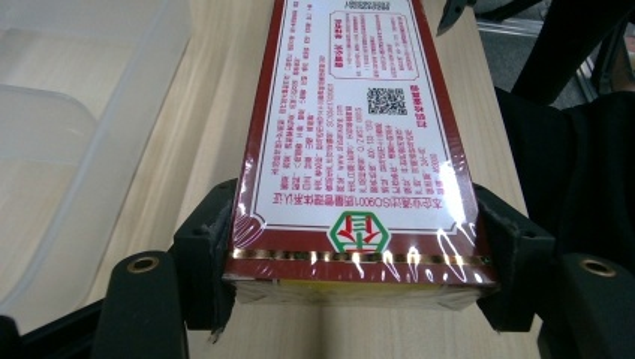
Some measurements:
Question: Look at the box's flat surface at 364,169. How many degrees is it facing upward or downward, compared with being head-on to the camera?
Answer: Up by 33 degrees.

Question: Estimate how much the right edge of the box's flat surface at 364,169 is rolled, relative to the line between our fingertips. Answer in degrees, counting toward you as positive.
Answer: -1

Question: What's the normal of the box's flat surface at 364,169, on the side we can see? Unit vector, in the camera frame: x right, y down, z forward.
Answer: [0.01, -0.52, -0.86]

